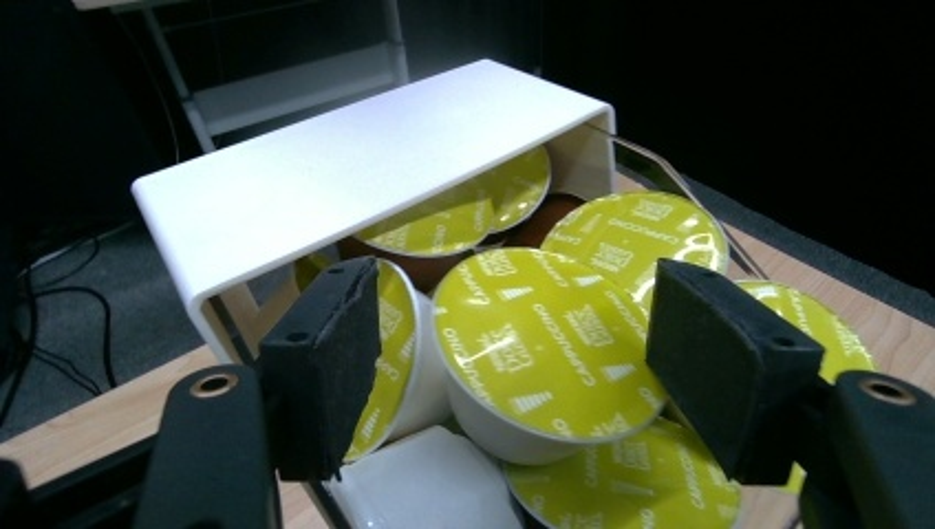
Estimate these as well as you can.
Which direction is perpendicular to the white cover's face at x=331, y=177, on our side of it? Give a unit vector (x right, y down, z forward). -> x=-0.04, y=-0.73, z=-0.68
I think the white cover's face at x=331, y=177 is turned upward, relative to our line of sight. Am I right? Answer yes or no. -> yes
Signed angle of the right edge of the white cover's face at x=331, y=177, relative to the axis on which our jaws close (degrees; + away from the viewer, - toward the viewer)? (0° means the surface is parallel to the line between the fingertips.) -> -2
